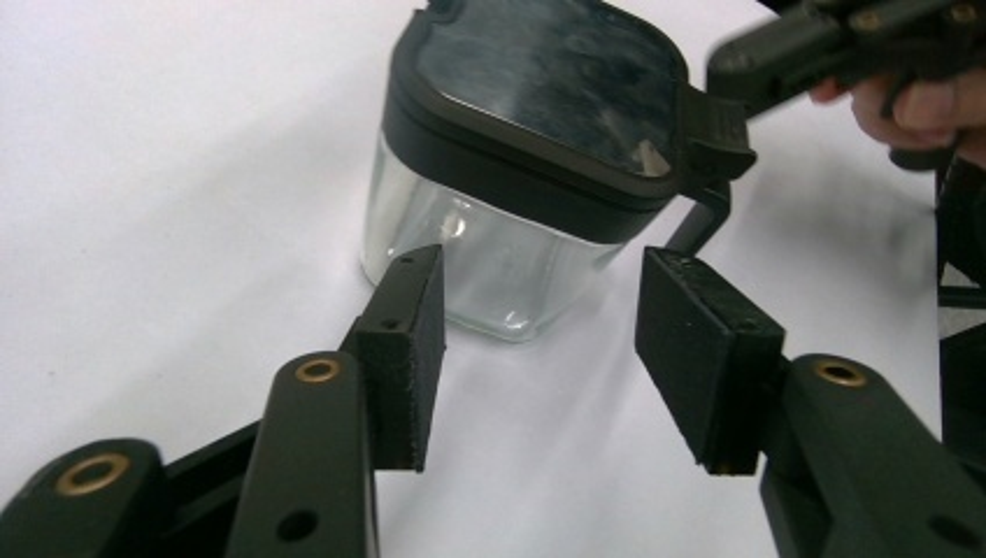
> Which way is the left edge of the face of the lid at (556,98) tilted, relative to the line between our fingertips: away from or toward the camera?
toward
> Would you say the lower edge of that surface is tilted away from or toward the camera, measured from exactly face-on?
toward
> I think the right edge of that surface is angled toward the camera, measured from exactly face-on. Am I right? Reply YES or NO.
NO
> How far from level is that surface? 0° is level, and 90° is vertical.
2 degrees
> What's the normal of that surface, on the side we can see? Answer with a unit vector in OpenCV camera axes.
(0.29, -0.49, -0.82)
